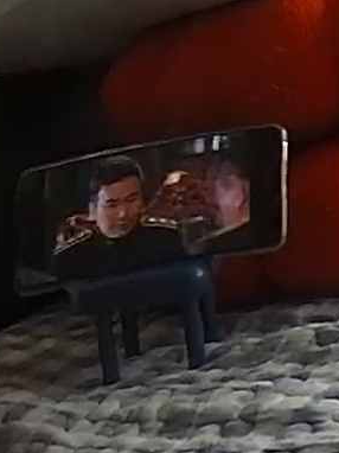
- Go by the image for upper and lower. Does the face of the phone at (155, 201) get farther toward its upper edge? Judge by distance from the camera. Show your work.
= Normal (right, down, forward): x=-0.25, y=-0.30, z=-0.92
Result: yes
